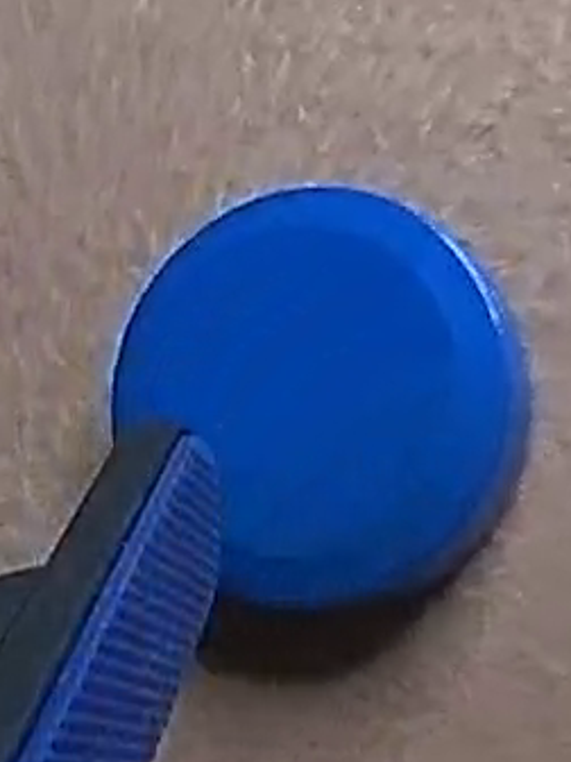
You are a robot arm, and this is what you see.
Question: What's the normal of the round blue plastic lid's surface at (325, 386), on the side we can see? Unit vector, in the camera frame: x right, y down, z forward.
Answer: x=-0.37, y=-0.13, z=-0.92

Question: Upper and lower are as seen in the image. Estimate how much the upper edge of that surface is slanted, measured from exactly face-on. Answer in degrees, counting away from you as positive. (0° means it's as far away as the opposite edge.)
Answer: 7

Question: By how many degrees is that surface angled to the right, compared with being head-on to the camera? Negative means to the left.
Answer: -20

